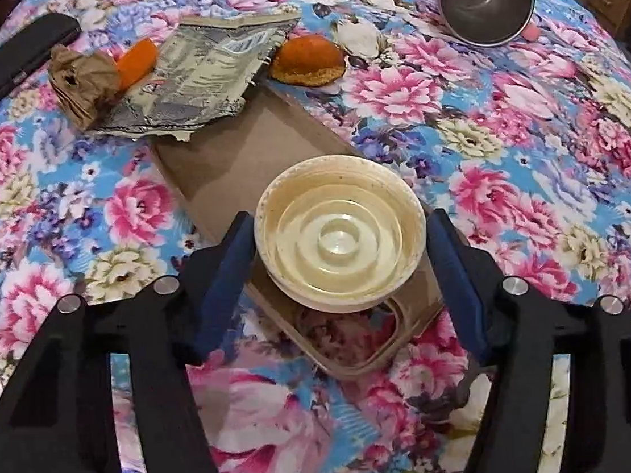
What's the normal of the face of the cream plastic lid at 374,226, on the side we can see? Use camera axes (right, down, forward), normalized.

x=-0.03, y=-0.38, z=-0.92

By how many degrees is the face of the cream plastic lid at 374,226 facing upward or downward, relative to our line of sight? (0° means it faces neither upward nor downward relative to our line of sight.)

24° upward.

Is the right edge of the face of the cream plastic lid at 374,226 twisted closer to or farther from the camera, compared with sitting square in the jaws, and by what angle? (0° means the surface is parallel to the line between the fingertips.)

1° farther from the camera.

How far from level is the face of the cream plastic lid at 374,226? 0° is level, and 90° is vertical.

6°.

